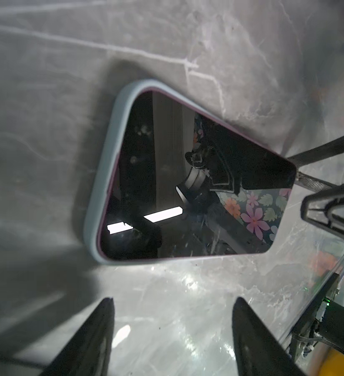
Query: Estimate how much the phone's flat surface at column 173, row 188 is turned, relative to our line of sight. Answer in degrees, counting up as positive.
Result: -16
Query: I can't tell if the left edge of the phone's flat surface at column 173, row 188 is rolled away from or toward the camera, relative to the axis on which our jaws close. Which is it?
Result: toward the camera
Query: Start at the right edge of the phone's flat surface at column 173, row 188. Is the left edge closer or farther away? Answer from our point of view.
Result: closer
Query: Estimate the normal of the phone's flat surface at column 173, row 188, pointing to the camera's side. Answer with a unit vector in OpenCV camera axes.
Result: (0.58, 0.22, -0.79)
